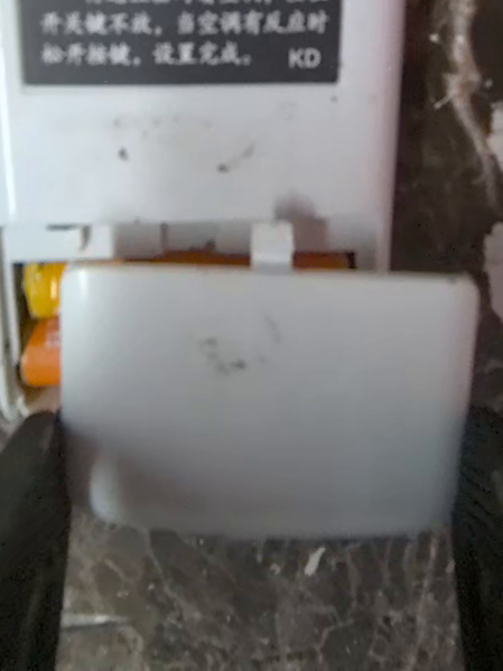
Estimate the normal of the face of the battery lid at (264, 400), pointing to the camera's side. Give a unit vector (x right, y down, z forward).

(0.00, 0.53, -0.85)

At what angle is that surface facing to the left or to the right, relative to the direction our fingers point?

0°

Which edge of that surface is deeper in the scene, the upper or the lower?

Lower

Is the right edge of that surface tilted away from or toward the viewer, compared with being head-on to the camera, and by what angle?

1° away

